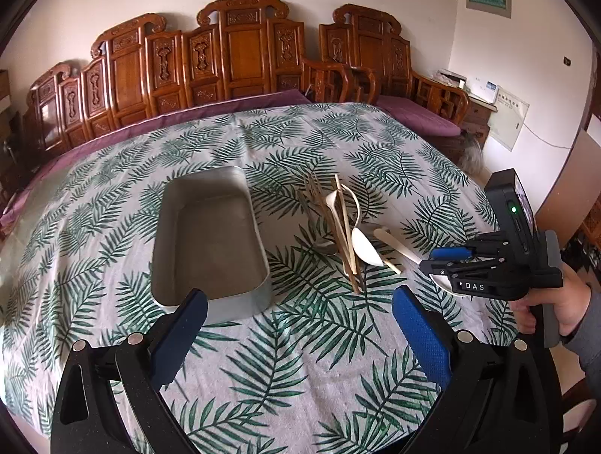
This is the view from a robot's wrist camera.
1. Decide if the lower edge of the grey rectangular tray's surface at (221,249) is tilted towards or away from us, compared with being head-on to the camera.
Towards
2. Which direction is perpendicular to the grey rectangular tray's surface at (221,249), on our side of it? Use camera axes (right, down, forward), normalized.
x=0.05, y=-0.67, z=-0.74
